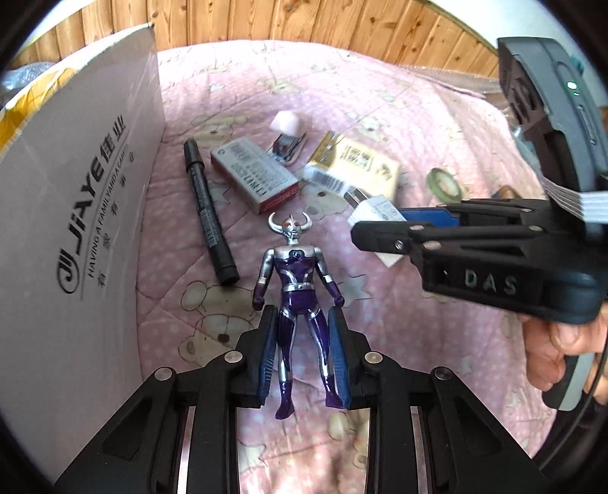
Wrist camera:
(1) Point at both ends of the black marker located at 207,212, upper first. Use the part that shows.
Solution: 189,138 and 230,284
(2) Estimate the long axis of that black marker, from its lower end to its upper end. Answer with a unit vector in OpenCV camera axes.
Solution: [-0.42, -0.85, 0.31]
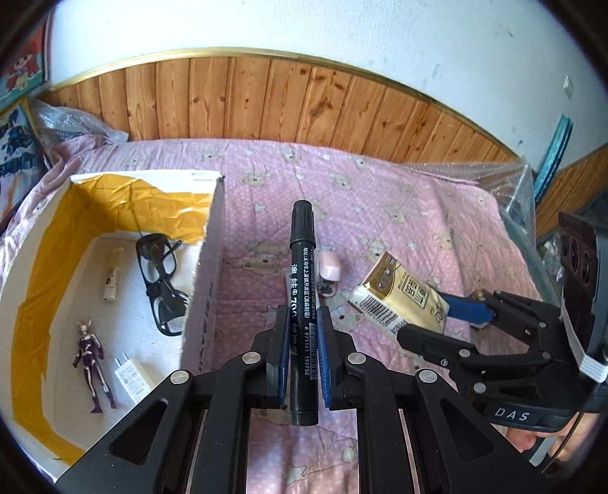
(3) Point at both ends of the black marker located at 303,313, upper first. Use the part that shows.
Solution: 302,200 and 304,425
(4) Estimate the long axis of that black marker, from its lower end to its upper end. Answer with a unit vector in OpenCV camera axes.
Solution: [-0.01, -0.85, 0.53]
